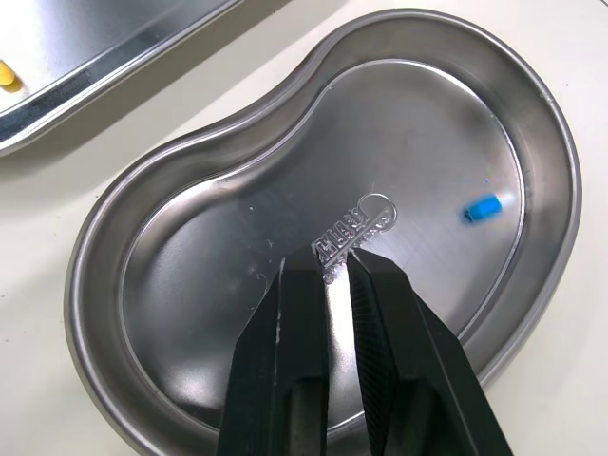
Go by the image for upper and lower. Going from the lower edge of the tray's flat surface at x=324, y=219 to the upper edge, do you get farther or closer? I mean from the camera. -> farther
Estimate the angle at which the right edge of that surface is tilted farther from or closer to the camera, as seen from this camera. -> farther from the camera by 10°
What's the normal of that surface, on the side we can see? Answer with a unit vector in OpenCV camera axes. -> (0.12, -0.23, -0.97)
